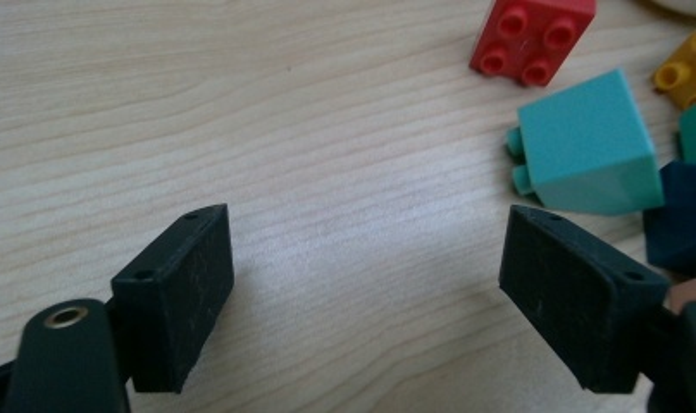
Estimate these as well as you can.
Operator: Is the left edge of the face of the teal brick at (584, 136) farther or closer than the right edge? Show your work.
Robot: Normal (right, down, forward): [-0.63, -0.39, -0.67]
Result: Farther
